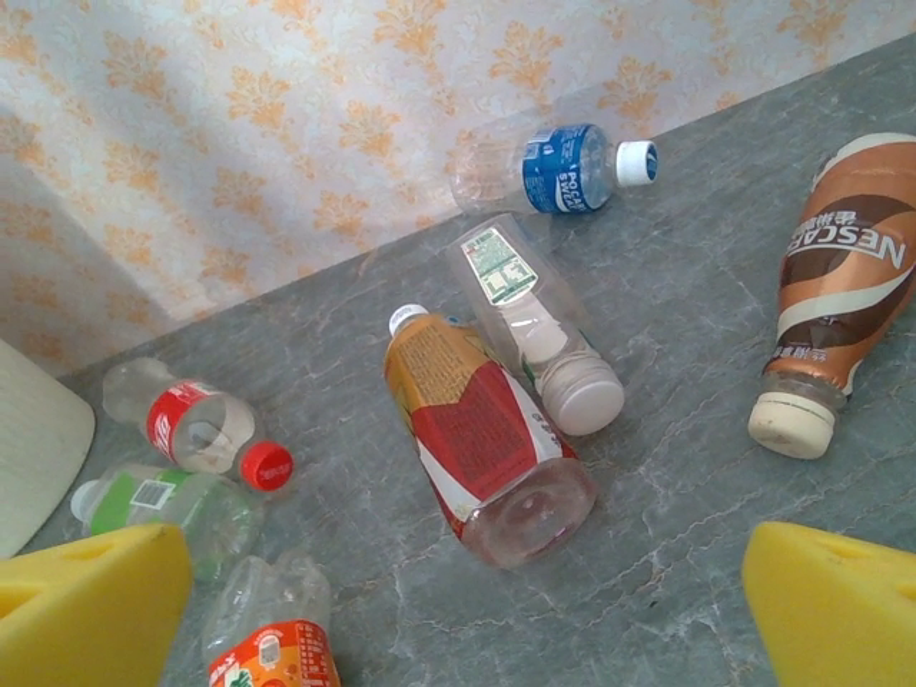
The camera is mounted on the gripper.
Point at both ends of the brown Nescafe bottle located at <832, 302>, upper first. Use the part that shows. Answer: <884, 133> and <786, 455>
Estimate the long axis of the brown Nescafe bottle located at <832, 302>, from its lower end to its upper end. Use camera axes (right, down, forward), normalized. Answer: [0.38, -0.91, 0.15]
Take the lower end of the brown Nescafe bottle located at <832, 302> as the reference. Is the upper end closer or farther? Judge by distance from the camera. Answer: farther
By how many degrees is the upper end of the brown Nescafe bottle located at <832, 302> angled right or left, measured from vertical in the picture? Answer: 17° right
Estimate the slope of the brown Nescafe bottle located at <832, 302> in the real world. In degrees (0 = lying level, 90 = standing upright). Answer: 18°
